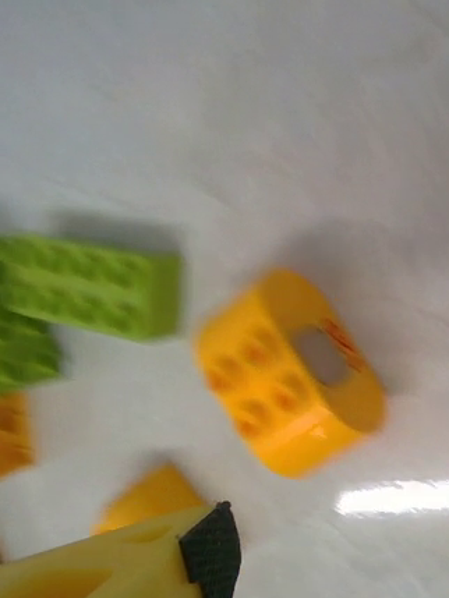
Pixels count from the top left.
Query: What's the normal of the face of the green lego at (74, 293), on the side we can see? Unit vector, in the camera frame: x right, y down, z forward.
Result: x=-0.59, y=0.10, z=-0.80
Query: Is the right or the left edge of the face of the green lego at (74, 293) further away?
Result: Left.
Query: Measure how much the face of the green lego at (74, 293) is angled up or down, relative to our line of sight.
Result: Down by 9 degrees.
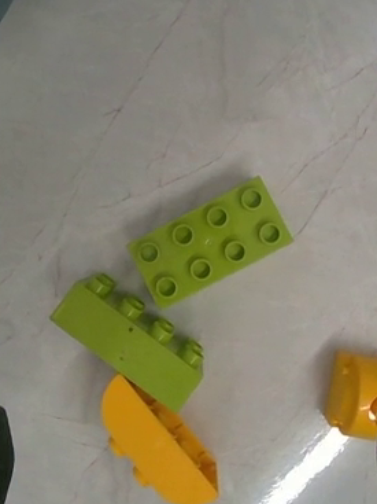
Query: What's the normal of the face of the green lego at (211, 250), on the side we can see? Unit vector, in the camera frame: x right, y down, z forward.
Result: x=-0.03, y=0.03, z=-1.00
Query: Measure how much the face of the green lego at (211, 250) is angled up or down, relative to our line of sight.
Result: Down by 2 degrees.
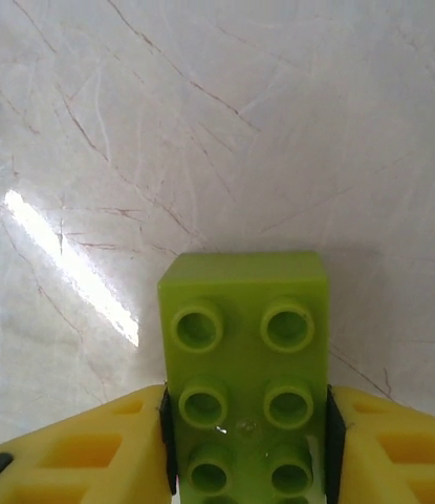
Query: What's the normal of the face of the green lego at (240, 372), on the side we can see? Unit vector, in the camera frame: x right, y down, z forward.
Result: x=-0.10, y=0.24, z=-0.97
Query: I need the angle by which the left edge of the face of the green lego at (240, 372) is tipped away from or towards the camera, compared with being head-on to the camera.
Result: Away by 3 degrees.
